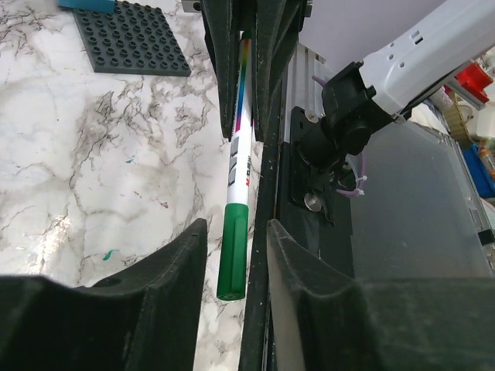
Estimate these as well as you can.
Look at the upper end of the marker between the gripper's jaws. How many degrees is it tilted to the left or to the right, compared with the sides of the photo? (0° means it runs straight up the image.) Right by 4°
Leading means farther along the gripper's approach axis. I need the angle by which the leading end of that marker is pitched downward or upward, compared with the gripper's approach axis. Up by 22°
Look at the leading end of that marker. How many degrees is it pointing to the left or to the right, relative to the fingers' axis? Right by 4°
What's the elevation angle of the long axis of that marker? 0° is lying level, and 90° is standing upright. 14°
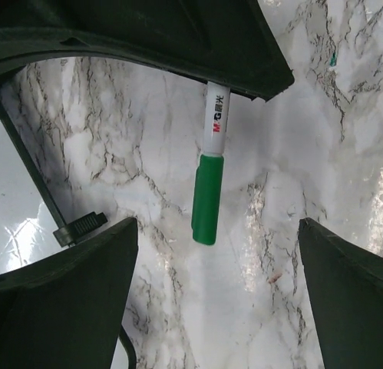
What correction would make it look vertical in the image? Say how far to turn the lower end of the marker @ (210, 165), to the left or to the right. Turn it right by 6°
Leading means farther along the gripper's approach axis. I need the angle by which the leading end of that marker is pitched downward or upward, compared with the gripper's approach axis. Up by 53°
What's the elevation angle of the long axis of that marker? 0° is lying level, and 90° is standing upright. 1°
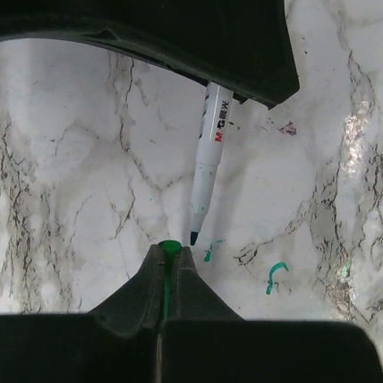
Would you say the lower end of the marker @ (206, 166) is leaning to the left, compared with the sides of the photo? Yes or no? Yes
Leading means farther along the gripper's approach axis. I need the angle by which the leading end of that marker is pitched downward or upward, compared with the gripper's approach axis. Up by 60°
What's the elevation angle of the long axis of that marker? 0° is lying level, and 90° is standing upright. 17°
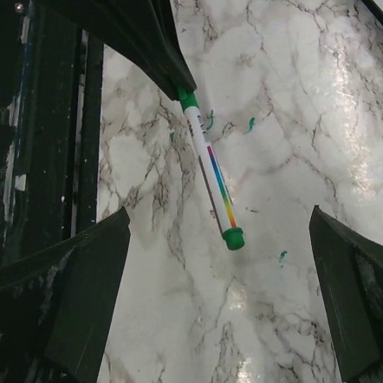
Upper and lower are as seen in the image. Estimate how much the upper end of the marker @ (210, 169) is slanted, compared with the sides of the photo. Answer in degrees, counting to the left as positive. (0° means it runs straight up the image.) 18
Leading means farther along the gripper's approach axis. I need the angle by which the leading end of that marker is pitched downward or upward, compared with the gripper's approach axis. Up by 4°
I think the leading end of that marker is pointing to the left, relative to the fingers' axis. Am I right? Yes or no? Yes
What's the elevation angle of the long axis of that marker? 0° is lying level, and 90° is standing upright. 16°
